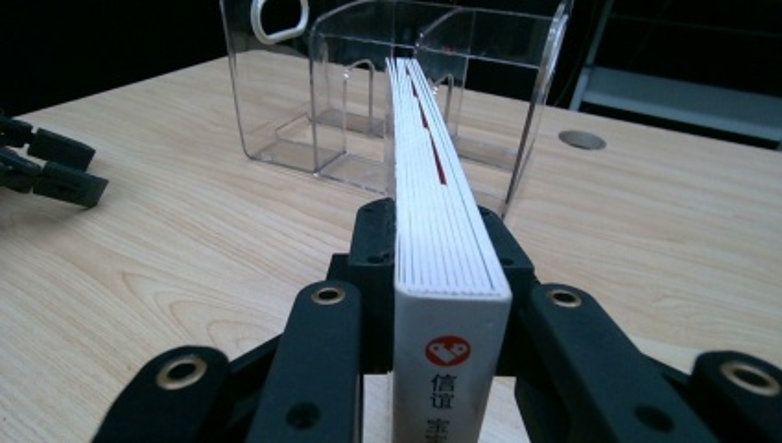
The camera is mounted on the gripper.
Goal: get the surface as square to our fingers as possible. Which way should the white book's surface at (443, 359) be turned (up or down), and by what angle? Turn it 13° up.
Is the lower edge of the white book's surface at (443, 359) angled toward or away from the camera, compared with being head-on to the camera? Away.
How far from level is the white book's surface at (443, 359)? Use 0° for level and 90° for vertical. 83°.
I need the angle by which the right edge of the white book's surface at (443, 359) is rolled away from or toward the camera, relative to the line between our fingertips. 1° toward.
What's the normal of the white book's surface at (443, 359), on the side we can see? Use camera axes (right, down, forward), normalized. [-0.01, 0.50, -0.87]
